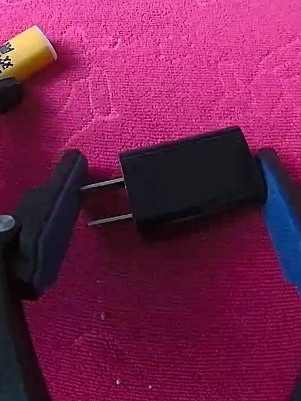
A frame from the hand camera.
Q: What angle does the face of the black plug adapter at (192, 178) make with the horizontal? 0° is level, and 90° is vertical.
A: 1 degree.
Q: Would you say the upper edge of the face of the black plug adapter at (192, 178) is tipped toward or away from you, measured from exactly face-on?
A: Away.
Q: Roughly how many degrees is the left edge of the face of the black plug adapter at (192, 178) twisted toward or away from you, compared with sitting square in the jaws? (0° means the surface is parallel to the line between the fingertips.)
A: Away by 2 degrees.
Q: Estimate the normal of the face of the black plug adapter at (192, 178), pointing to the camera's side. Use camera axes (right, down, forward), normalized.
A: [-0.08, -0.26, -0.96]
